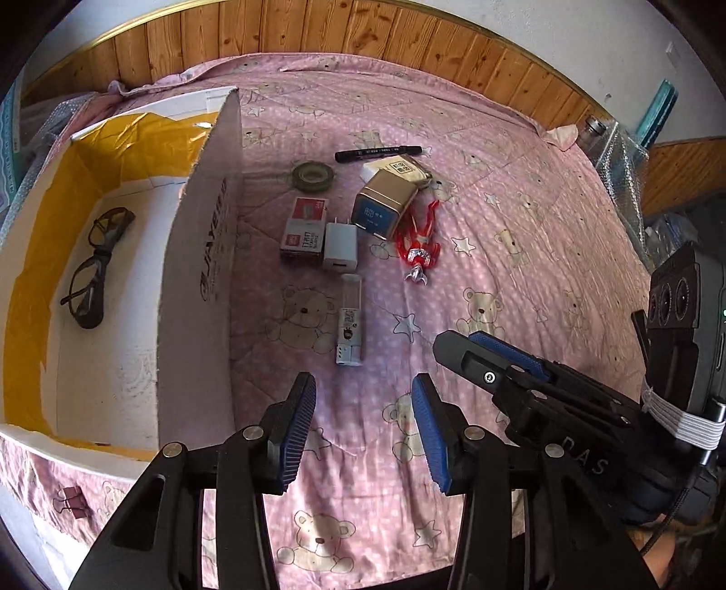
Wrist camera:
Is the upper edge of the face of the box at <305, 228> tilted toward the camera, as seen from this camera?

No.

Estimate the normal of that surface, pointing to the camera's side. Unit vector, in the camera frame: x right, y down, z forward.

[0.14, -0.44, -0.89]

